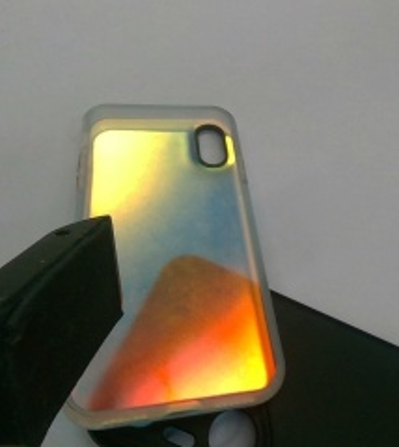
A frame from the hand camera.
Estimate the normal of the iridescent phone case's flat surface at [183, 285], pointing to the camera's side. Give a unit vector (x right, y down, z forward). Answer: [0.05, -0.53, -0.85]
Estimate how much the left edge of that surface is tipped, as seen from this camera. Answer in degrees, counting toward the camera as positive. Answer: 1
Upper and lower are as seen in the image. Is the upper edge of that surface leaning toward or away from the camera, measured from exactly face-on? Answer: away
